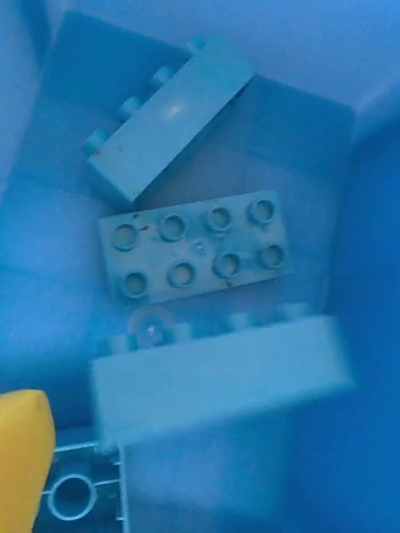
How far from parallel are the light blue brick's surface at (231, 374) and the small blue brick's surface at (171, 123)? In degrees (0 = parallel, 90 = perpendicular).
6°.
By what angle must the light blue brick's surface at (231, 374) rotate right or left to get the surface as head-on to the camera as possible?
Turn it 11° left.
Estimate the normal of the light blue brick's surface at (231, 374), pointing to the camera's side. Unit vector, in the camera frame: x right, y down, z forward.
x=0.13, y=-0.18, z=-0.98
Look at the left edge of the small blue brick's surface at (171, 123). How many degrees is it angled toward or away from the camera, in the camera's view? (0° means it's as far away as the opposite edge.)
8° toward the camera.
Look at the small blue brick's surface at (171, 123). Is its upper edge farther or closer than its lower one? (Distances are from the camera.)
Farther.
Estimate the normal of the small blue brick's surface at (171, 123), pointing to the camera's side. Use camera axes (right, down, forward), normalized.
x=0.18, y=-0.07, z=-0.98
